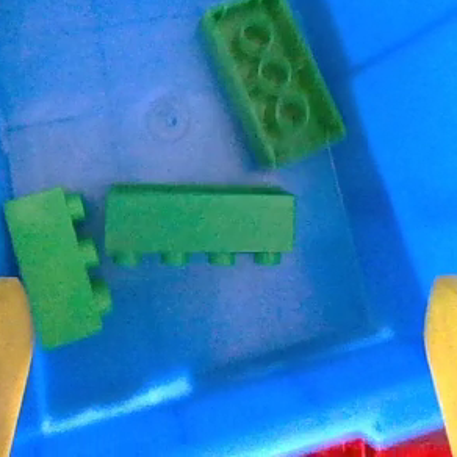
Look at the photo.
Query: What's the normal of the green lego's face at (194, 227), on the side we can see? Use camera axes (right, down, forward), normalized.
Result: (0.05, 0.21, -0.98)
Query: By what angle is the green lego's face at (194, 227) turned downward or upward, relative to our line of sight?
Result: 12° downward
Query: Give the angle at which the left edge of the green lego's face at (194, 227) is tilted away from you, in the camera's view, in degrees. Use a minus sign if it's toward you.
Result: 0
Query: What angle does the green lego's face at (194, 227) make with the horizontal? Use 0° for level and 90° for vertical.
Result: 14°
